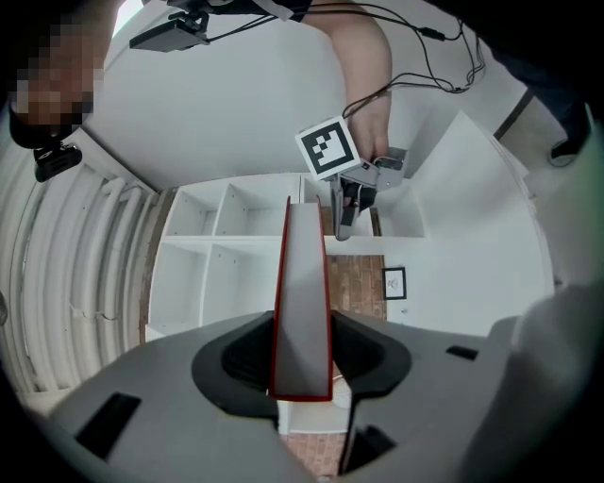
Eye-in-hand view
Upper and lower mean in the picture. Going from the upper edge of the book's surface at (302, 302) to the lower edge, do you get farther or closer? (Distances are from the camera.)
Closer
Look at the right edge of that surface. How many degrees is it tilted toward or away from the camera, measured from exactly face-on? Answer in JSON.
{"direction": "toward", "degrees": 1}
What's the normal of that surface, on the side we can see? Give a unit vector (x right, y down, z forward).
[-0.03, -0.58, -0.81]
